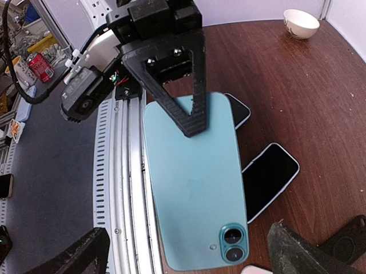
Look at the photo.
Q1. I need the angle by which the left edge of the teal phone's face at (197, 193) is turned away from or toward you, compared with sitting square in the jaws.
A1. away by 2°

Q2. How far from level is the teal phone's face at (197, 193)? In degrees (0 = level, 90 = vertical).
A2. 21°

